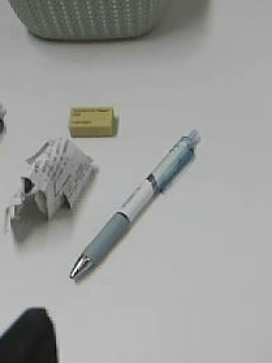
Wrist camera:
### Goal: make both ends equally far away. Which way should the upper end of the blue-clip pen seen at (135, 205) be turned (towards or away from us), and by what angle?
turn it 29 degrees towards us

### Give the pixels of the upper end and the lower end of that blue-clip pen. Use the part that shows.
(199, 133) and (71, 277)

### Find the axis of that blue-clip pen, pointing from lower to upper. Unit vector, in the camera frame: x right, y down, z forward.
[0.58, -0.64, 0.50]

